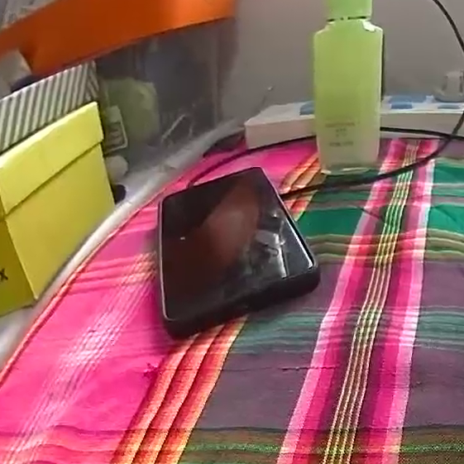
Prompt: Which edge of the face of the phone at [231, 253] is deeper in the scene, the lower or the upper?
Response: The upper edge

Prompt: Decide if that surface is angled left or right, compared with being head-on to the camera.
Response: Left

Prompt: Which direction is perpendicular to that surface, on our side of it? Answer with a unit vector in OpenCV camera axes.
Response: [-0.24, -0.87, -0.44]

